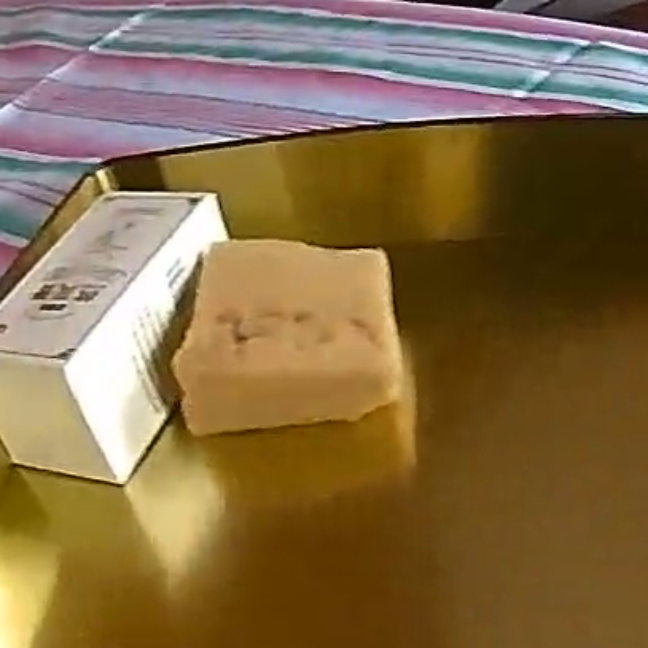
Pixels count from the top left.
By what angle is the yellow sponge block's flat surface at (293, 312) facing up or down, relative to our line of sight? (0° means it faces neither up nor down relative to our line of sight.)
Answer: Up by 43 degrees.
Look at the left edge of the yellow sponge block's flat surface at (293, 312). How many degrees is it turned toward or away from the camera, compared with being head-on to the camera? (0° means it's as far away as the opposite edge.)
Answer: Away by 6 degrees.
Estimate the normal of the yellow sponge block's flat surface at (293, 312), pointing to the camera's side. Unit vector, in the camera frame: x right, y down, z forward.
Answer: [-0.06, -0.68, -0.74]
